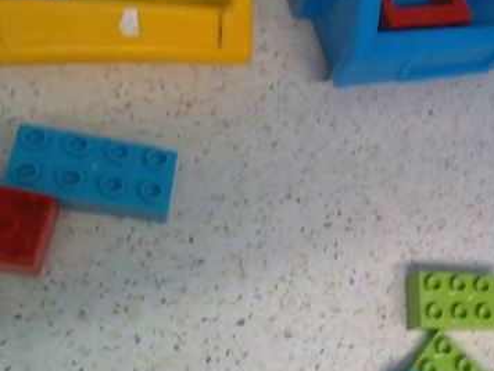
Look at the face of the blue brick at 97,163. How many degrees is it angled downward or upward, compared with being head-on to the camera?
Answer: Up by 23 degrees.
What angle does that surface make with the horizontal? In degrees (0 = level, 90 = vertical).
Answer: 1 degree.
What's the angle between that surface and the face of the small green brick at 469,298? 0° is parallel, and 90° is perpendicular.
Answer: 2 degrees.
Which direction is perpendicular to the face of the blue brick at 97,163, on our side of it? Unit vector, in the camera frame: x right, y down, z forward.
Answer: x=0.16, y=-0.36, z=-0.92
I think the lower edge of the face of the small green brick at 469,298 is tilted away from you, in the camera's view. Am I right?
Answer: No.
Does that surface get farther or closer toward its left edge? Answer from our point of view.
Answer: Closer.
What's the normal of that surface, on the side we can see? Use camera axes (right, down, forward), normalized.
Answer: x=0.13, y=-0.36, z=-0.92
